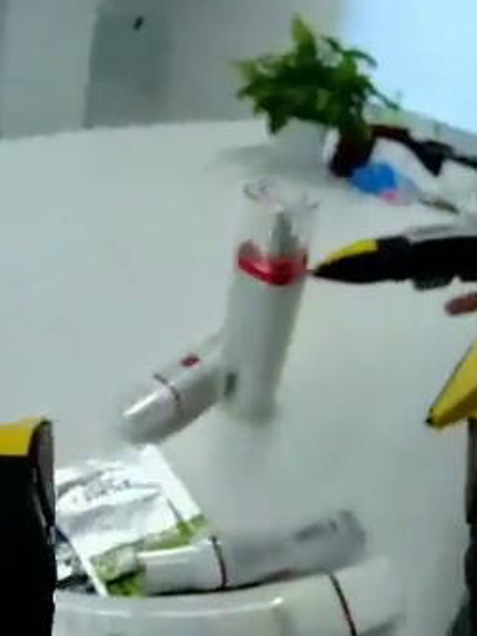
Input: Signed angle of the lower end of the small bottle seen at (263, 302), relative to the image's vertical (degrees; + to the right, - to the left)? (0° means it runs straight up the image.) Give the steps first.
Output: Ends: lower (240, 418); upper (285, 185)
Result: -11
